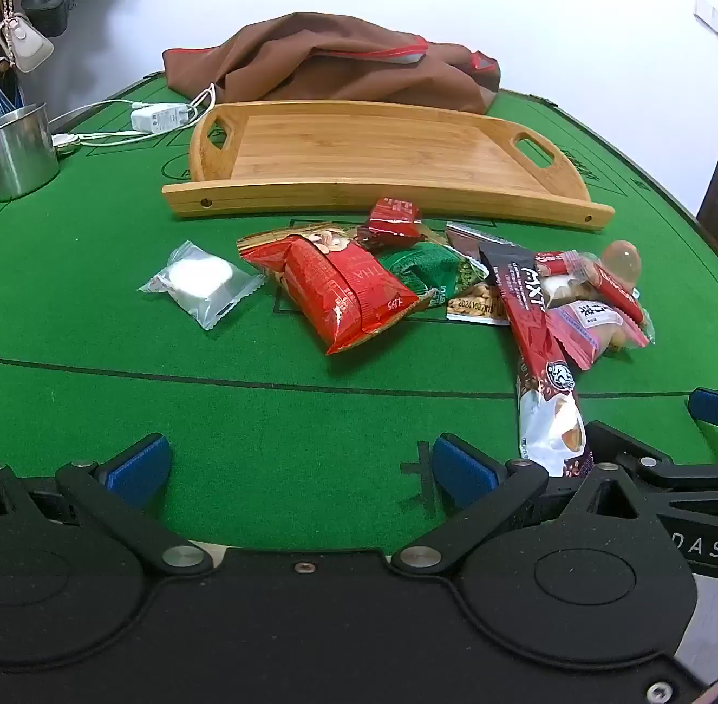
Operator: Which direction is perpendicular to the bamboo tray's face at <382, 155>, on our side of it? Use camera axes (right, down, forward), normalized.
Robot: (0.10, -0.66, -0.74)
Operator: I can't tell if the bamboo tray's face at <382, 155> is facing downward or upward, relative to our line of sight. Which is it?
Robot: Upward.
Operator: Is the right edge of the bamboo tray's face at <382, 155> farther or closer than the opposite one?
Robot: Farther.
